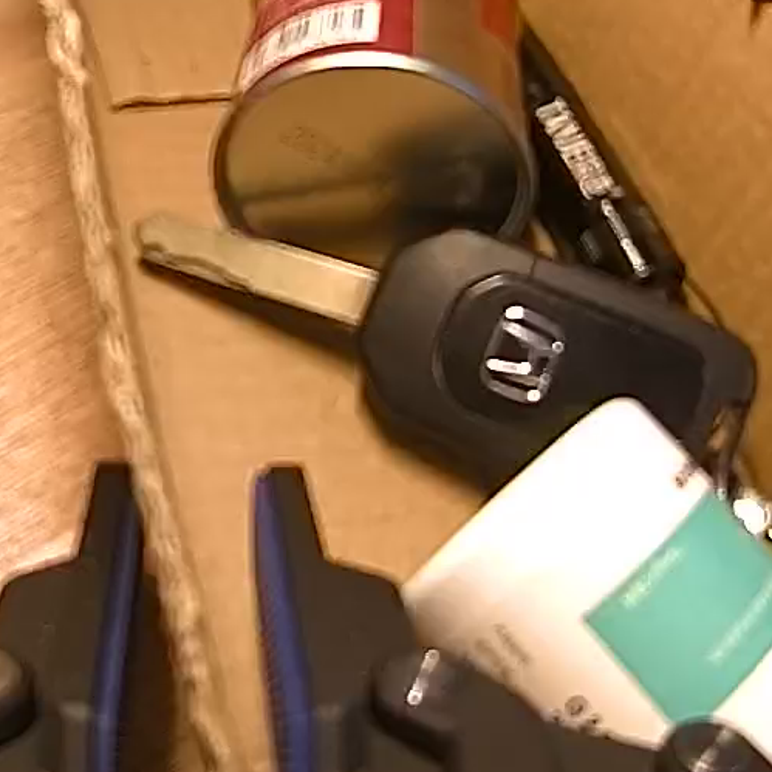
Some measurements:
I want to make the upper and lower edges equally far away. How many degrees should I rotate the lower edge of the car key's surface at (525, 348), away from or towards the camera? turn it 7 deg away from the camera
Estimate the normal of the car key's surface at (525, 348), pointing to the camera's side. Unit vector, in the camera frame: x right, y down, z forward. [-0.08, -0.08, -0.99]
